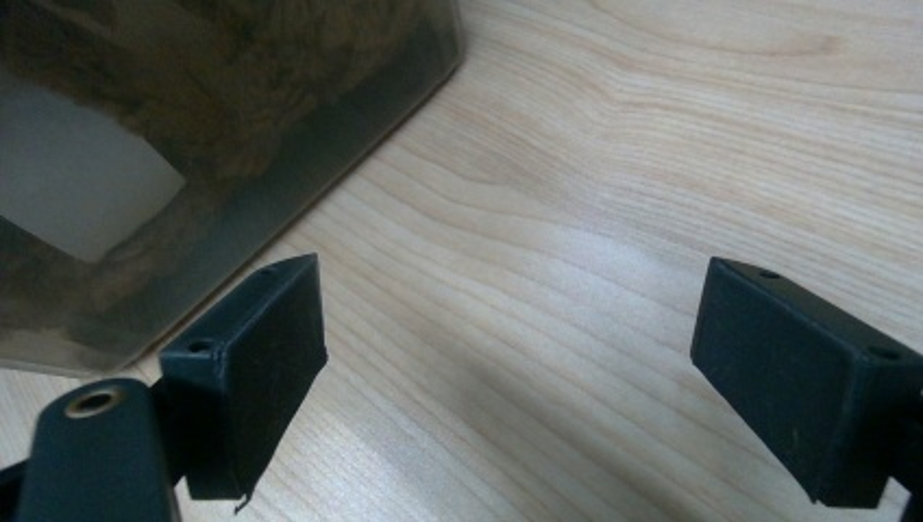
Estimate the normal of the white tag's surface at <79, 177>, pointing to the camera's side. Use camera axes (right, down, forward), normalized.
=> (0.68, 0.58, -0.45)
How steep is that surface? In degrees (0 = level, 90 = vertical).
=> 86°
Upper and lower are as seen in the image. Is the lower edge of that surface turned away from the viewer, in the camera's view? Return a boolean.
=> True
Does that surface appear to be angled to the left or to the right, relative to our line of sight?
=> Right
